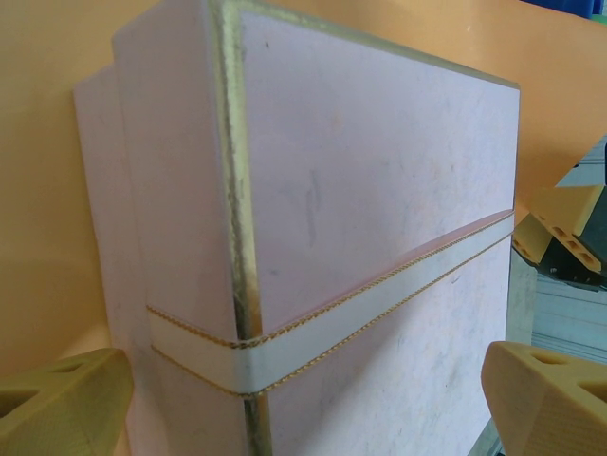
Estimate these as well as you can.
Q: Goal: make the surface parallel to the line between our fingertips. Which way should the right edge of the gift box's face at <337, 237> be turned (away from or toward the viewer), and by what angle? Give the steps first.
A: Normal (right, down, forward): [0.70, 0.08, -0.71]
Line between the fingertips: [1.00, 0.01, 0.00]
Result: turn it toward the viewer by 44°
